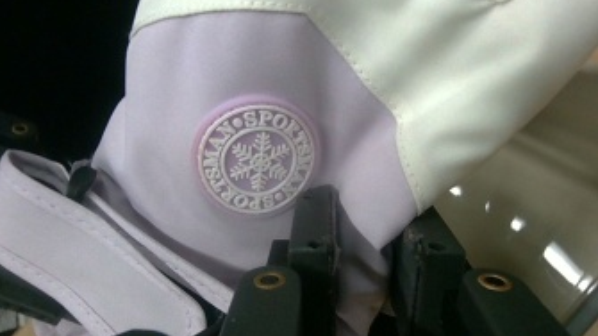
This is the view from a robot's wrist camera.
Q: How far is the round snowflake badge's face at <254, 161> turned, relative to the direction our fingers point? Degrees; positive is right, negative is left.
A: 4
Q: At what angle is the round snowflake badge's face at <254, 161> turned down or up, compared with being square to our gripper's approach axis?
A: 10 deg down
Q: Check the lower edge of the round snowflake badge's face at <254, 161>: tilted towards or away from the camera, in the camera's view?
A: away from the camera
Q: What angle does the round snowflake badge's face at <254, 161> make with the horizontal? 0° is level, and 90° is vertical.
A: 60 deg
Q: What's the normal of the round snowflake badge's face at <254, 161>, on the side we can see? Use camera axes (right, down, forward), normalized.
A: x=0.02, y=0.37, z=-0.93
